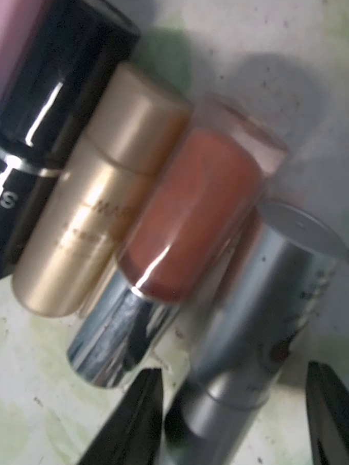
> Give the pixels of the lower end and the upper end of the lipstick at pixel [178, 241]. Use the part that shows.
[87, 381] and [256, 122]
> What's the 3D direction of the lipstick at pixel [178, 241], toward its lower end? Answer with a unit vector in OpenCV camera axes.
x=-0.51, y=0.74, z=0.44
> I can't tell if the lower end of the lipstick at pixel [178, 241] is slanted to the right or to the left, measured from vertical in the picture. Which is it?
left
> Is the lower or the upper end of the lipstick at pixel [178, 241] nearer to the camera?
upper
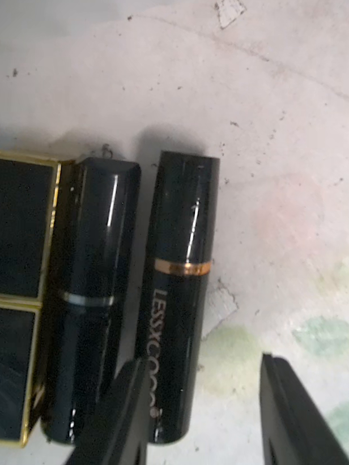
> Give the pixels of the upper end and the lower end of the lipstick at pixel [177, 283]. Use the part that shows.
[188, 153] and [165, 444]
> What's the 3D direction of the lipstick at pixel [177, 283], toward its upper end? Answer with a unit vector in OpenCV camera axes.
x=0.08, y=-0.98, z=-0.16
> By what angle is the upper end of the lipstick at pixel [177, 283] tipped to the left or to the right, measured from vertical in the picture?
5° right
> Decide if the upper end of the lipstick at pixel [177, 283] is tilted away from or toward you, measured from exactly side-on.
toward
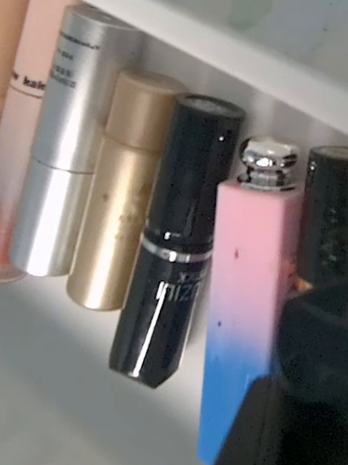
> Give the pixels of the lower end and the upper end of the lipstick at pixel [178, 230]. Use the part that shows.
[140, 384] and [212, 96]
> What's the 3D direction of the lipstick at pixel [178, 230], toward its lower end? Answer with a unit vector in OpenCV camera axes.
x=-0.21, y=0.90, z=0.39
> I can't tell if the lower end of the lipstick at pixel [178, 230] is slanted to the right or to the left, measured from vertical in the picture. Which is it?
left
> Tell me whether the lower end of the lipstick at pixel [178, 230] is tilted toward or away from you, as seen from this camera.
away
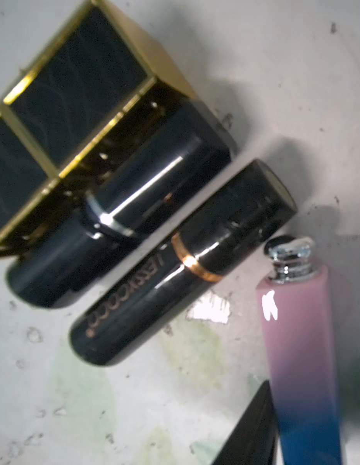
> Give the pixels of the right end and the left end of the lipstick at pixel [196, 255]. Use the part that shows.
[279, 179] and [83, 359]
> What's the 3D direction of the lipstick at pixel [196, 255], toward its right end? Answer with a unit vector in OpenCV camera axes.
x=0.63, y=-0.62, z=-0.46
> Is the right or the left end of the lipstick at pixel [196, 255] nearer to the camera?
right
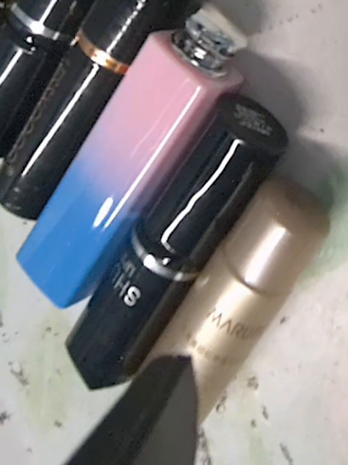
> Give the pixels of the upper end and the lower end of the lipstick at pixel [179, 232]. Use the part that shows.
[262, 108] and [79, 380]
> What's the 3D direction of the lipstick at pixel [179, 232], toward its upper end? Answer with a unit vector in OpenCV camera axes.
x=0.48, y=-0.69, z=-0.54
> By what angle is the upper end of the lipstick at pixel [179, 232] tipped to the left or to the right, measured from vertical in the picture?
34° right
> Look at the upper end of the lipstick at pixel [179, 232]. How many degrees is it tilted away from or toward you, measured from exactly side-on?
34° toward
